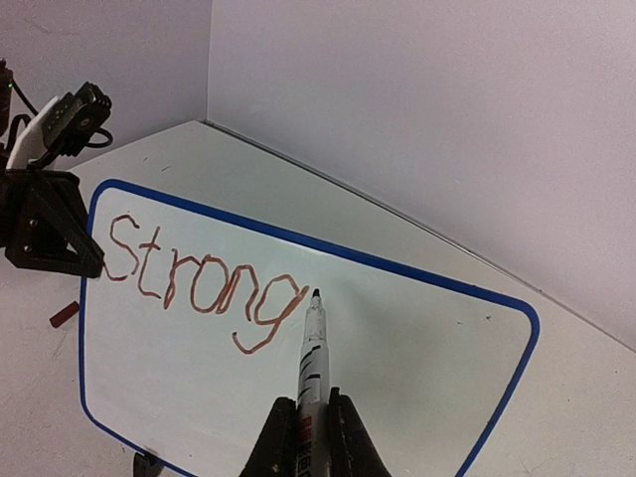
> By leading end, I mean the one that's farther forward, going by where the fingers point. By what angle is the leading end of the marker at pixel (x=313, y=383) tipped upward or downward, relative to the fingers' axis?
7 degrees down.
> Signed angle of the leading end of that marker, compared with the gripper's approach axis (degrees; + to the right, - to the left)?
1
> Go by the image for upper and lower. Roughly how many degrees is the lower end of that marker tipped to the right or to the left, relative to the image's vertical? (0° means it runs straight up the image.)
1 degree left.
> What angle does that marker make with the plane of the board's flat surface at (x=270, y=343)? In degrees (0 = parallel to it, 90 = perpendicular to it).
75 degrees.
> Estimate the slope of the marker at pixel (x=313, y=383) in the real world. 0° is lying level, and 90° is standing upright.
20 degrees.
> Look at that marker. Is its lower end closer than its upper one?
Yes.
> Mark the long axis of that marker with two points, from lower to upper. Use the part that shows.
(x=311, y=476) and (x=315, y=289)
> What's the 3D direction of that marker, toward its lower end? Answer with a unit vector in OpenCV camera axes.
(0.00, 0.33, -0.94)
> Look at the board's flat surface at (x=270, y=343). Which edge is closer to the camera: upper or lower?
Upper.
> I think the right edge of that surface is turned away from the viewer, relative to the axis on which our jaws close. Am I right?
No.
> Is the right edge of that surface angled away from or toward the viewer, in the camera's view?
Toward.
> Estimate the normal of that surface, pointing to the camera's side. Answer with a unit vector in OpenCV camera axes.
(-0.13, 0.11, -0.99)
